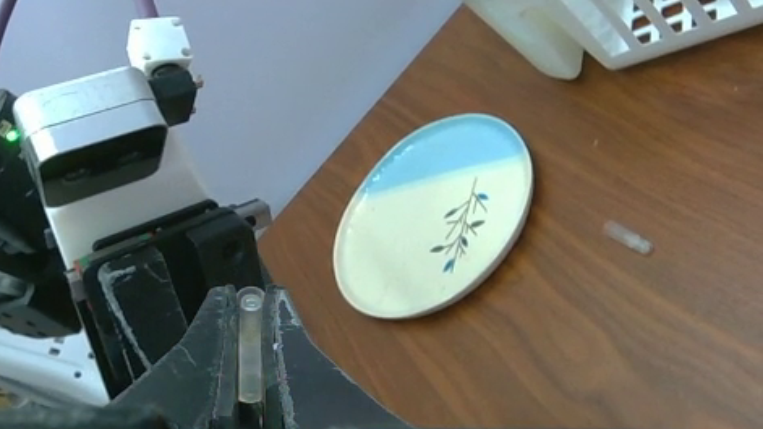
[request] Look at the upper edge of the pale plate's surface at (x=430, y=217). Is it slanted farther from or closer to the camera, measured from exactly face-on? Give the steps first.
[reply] Normal (right, down, forward): x=-0.62, y=-0.50, z=-0.60
Result: Farther.
